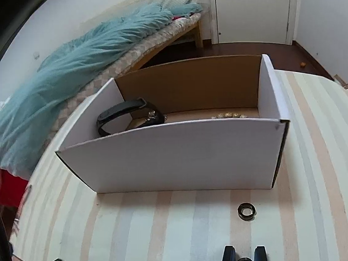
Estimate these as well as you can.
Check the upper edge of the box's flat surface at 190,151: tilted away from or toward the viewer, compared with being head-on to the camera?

Toward.

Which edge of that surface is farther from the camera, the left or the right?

Left.

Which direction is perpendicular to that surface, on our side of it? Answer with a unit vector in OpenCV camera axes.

(-0.21, 0.67, -0.72)

